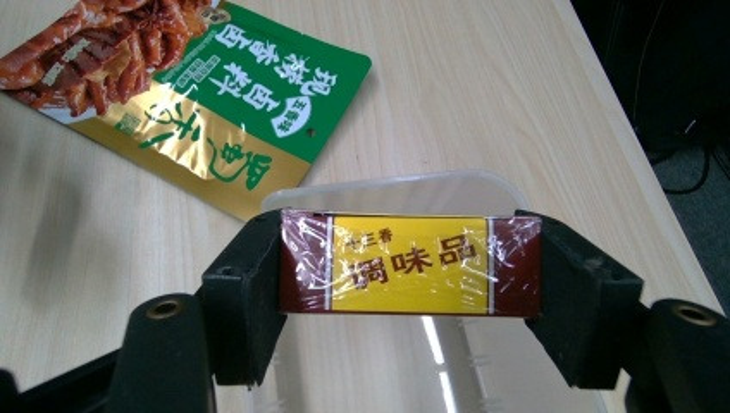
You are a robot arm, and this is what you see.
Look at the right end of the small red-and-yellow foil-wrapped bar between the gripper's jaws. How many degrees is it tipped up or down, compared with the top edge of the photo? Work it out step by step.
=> Ends: right (543, 273); left (280, 262)
Result: down by 2°
